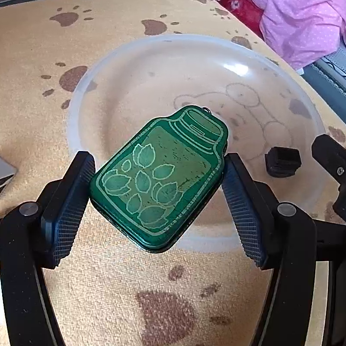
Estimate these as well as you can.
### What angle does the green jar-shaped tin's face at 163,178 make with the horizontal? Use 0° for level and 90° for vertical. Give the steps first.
Normal (right, down, forward): (0.08, -0.35, -0.93)
Up: (0.14, -0.47, -0.87)
Result: 8°.

